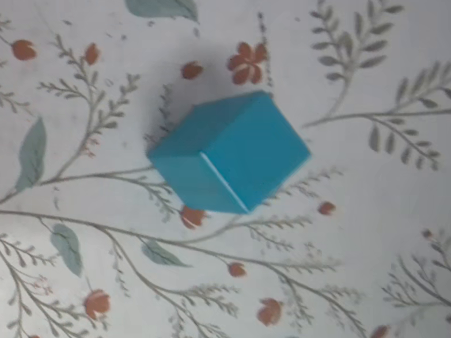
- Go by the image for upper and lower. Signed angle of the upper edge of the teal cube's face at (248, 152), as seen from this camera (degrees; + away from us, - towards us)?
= -1
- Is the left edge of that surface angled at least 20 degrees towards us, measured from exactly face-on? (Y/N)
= Y
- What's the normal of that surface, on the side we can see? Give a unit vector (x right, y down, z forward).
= (0.65, 0.04, -0.76)
